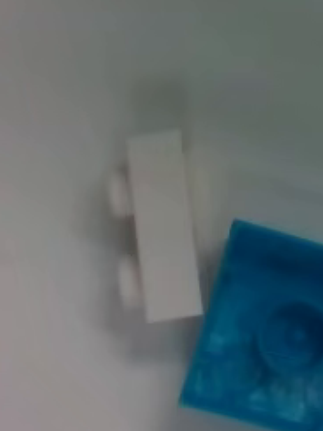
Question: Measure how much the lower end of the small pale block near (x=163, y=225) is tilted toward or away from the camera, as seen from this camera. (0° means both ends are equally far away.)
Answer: 3 degrees toward the camera.

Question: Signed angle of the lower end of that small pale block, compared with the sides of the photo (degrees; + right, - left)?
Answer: 6

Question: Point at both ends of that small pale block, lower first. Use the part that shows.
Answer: (x=173, y=319) and (x=153, y=133)

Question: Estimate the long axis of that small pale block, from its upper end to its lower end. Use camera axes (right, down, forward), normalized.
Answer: [0.11, 0.99, -0.07]

